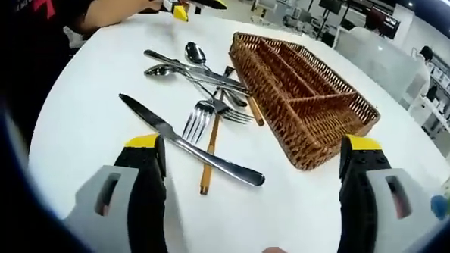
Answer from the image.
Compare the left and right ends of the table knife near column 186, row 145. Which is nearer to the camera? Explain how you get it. Ends: left column 120, row 92; right column 263, row 183
Axis, right to left (right, down, forward): [-0.88, -0.44, 0.20]
Result: The right end
